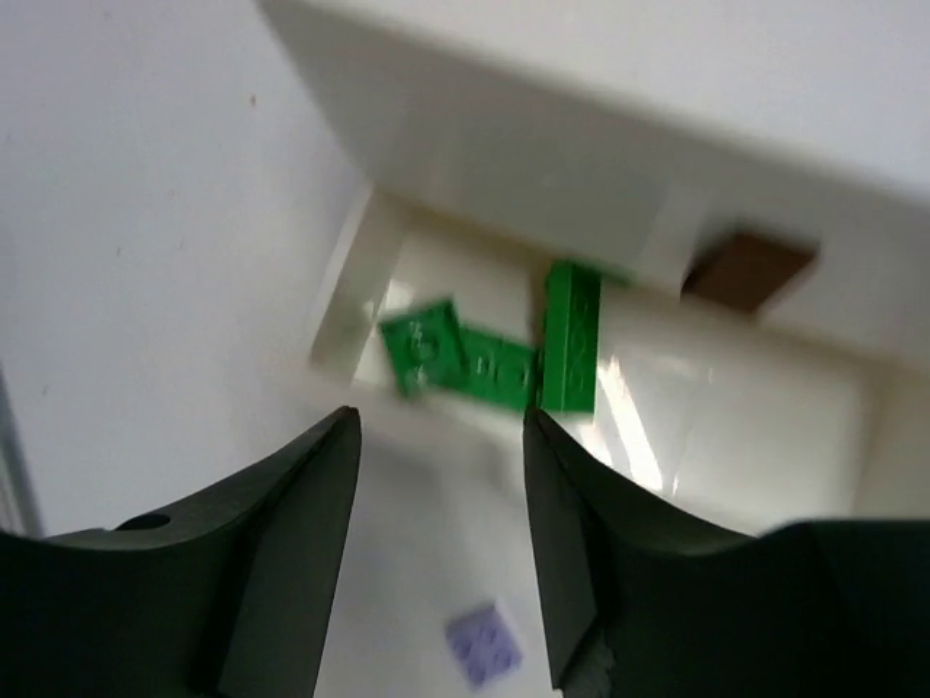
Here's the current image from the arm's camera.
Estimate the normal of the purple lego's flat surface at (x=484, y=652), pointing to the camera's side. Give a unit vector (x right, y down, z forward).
(-0.05, -0.18, -0.98)
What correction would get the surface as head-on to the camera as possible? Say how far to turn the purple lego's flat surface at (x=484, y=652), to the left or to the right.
Turn it right by 1 degree
